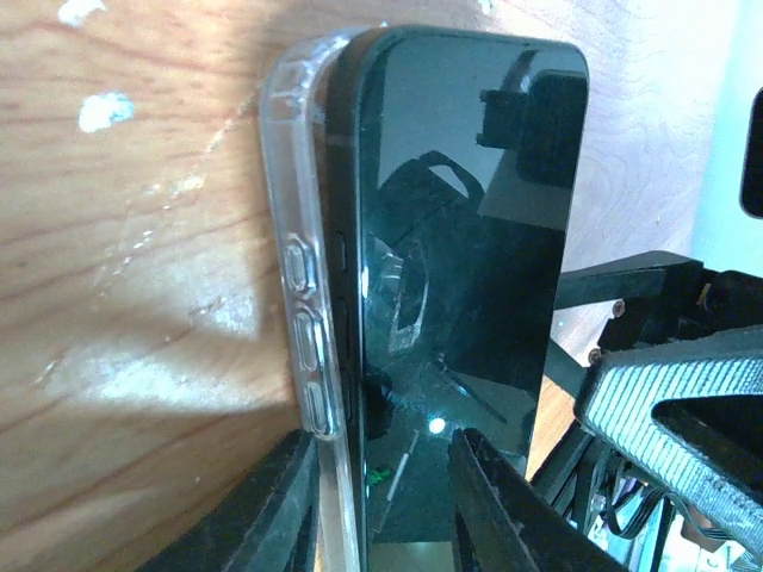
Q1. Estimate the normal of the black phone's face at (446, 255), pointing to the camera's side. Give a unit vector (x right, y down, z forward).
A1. [0.49, 0.34, -0.81]

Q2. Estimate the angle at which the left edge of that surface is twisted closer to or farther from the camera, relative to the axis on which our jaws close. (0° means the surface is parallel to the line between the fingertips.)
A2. 29 degrees closer

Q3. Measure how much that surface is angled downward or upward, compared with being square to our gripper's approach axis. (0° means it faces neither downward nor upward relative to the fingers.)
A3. 1 degree up

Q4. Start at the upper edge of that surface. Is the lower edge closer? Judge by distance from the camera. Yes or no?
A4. No

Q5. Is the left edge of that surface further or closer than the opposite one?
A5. Closer

